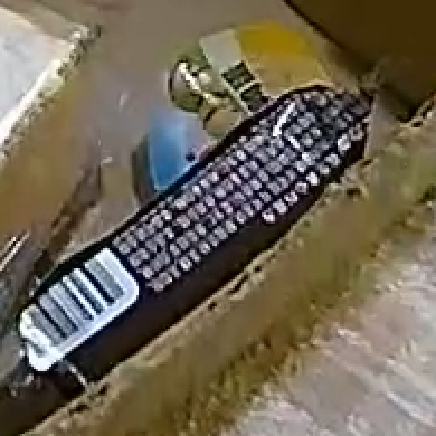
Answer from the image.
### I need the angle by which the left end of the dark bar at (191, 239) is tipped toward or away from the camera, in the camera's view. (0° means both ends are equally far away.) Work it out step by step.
Ends: left (17, 381); right (358, 89)
Axis, right to left (right, down, forward): x=-0.74, y=0.65, z=-0.18
Result: toward by 9 degrees

